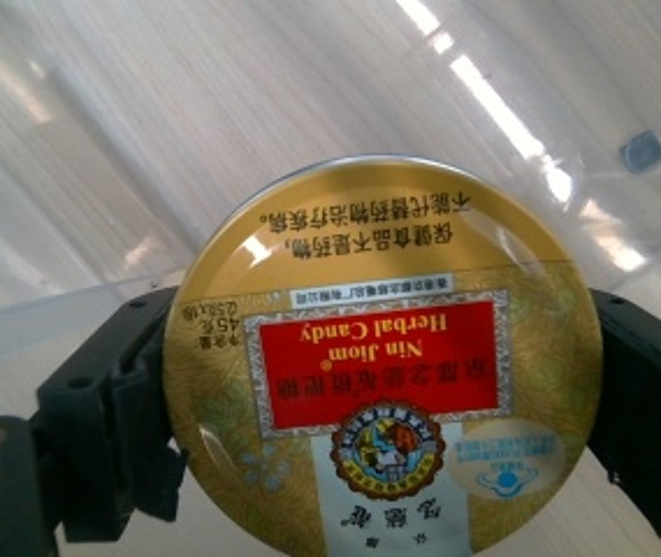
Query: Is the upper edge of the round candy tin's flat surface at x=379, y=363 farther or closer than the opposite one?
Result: closer
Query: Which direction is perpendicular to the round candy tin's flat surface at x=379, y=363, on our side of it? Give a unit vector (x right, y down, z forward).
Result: [0.02, 0.16, -0.99]
